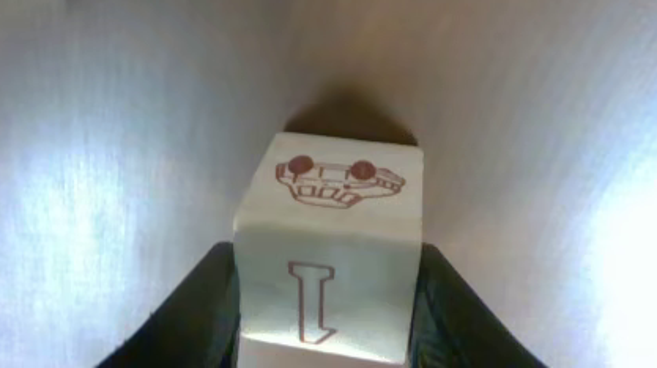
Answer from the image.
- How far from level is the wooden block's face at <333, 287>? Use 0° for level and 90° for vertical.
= 6 degrees
